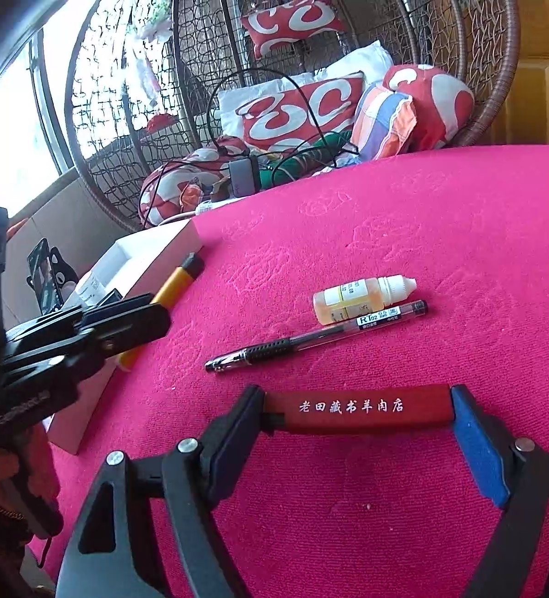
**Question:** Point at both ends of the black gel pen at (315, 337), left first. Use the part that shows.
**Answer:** (204, 369) and (427, 304)

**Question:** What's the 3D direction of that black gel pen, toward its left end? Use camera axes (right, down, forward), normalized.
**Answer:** [-0.90, 0.29, 0.31]

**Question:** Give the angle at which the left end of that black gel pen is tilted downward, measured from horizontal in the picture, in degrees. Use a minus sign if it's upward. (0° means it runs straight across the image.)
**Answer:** 16

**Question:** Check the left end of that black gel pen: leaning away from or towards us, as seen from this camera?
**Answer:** away

